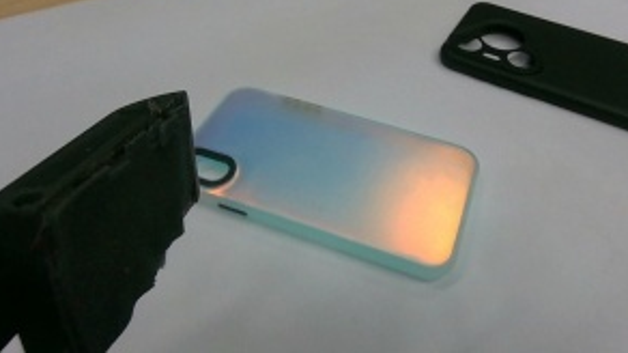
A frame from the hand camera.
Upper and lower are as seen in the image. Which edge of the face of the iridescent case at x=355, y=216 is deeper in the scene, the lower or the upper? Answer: Upper
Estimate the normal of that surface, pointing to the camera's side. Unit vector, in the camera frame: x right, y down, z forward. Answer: x=-0.08, y=-0.57, z=-0.82
